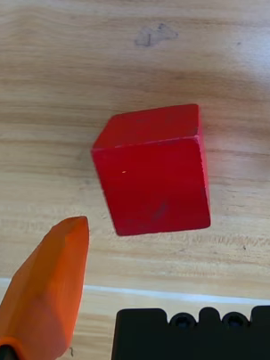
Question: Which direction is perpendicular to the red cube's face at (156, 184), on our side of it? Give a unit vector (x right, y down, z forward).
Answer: (-0.16, 0.49, -0.86)

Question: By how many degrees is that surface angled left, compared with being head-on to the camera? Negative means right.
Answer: 7

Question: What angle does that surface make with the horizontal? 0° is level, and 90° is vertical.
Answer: 1 deg

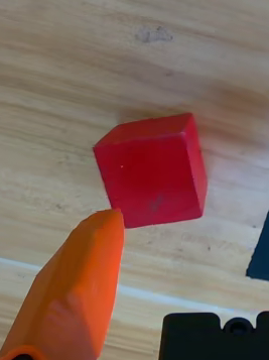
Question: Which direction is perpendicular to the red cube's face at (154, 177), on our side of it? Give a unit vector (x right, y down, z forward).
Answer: (-0.21, 0.39, -0.90)

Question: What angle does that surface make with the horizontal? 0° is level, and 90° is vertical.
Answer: 2 deg

